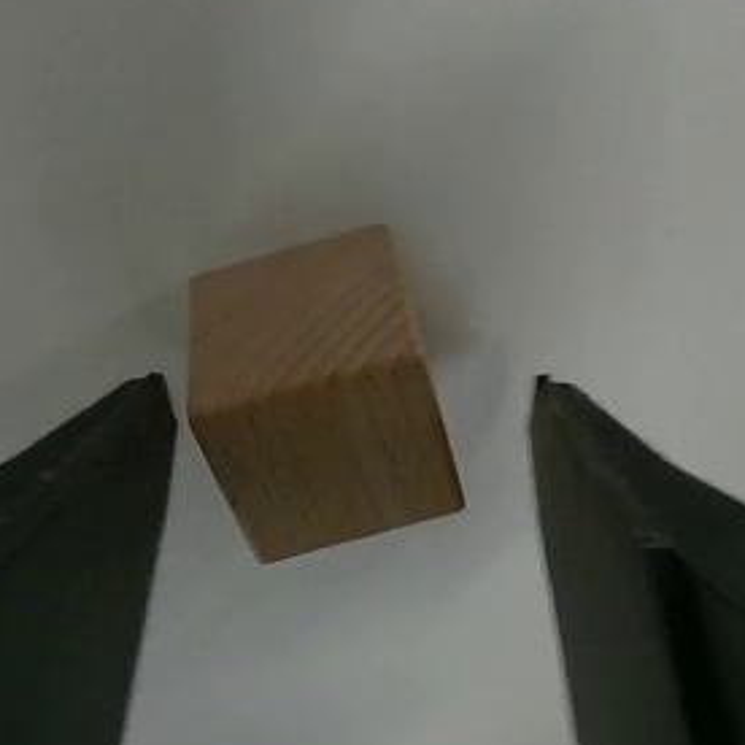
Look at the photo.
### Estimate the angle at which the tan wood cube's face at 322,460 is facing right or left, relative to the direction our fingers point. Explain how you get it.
Normal (right, down, forward): x=0.12, y=0.64, z=-0.76
Fingers: x=0.00, y=-0.82, z=0.57
Result: Right by 8°.

